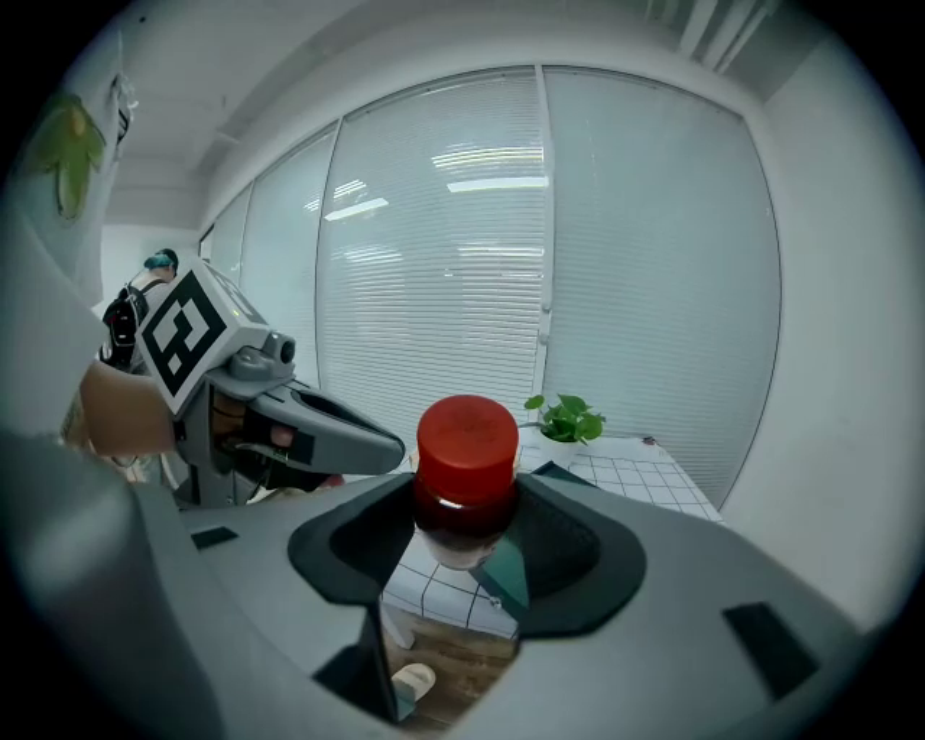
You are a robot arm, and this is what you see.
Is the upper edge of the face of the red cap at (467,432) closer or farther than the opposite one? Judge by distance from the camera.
farther
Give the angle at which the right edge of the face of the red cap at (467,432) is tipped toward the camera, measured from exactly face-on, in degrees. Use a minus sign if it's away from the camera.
-3
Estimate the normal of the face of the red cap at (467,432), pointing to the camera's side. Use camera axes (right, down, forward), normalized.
(0.03, -0.69, -0.72)
